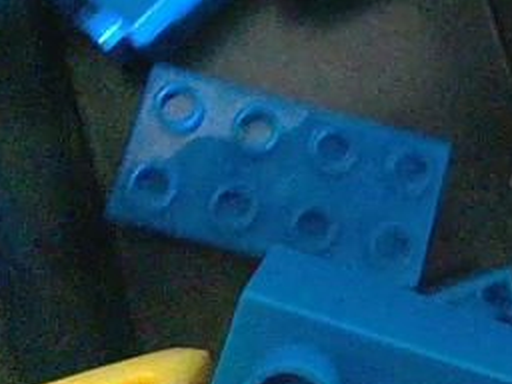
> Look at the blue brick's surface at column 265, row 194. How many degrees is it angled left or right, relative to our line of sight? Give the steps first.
Normal (right, down, forward): x=0.00, y=-0.07, z=-1.00
Result: 1° right
